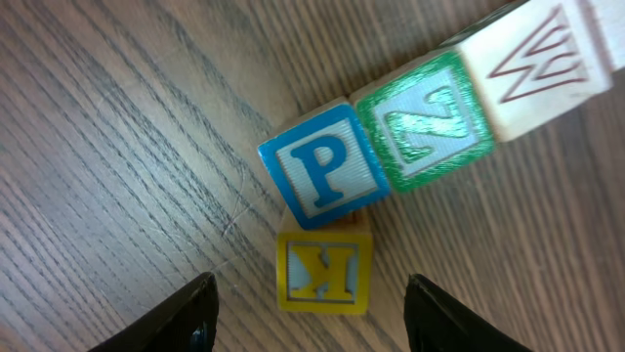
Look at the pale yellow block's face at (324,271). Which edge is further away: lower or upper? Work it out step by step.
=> Normal (right, down, forward): [-0.06, 0.29, -0.96]
Result: the lower edge
